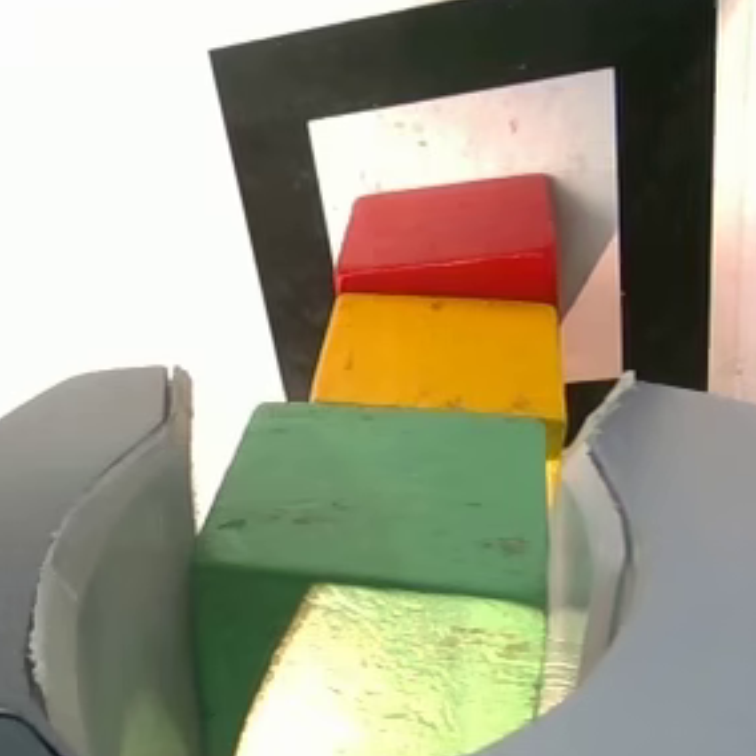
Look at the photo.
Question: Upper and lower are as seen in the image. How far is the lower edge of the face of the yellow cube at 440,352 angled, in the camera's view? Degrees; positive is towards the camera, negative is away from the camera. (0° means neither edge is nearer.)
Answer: 57

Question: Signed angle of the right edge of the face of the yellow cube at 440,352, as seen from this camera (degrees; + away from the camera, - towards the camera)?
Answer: -3

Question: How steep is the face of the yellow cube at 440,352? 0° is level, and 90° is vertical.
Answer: 85 degrees

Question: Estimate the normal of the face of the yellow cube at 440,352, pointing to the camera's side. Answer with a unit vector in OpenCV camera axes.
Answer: [-0.06, -0.82, -0.57]

